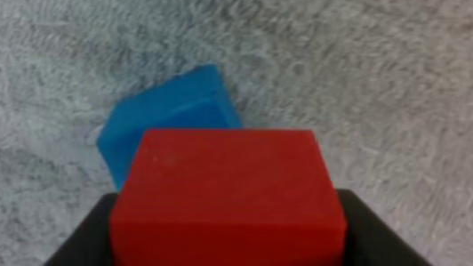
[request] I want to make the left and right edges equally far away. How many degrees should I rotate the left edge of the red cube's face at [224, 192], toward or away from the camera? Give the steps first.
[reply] Normal (right, down, forward): [0.03, -0.87, -0.49]
Result: turn it 2° away from the camera
